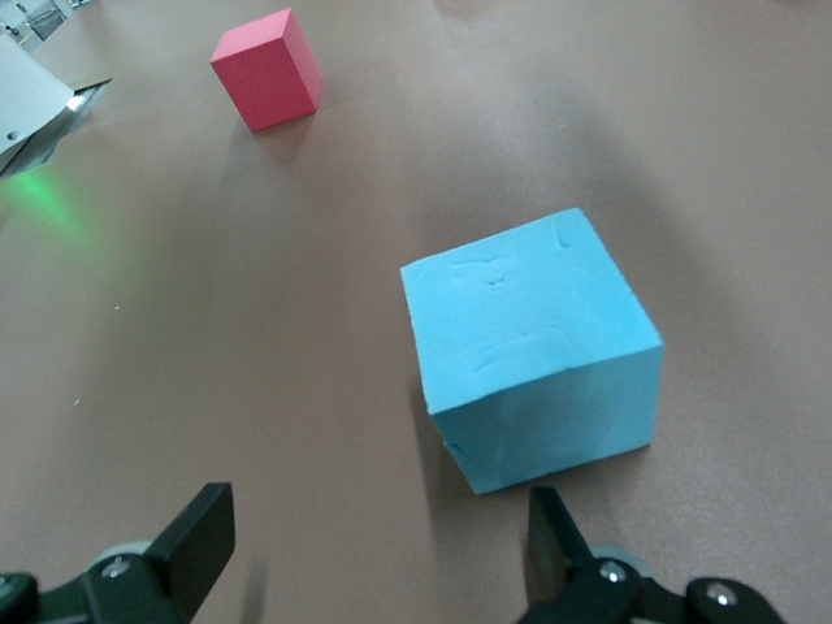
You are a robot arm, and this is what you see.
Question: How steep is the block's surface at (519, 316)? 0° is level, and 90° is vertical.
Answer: 0 degrees

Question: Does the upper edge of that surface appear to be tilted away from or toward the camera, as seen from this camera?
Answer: away from the camera

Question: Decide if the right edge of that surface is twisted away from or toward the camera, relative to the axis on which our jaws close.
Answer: toward the camera

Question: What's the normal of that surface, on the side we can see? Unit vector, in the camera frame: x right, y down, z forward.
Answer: x=-0.27, y=-0.62, z=-0.74

